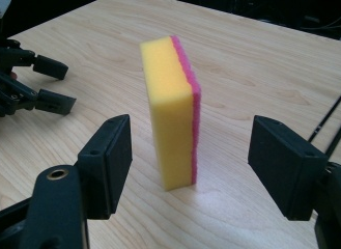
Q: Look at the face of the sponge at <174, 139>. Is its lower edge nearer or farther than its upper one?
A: Farther
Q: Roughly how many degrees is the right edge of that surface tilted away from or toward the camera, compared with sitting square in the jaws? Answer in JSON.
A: {"direction": "away", "degrees": 10}
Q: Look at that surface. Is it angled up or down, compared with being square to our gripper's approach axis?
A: Down
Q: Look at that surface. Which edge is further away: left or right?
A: Right
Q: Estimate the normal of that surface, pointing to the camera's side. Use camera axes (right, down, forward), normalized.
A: [0.16, 0.73, -0.67]
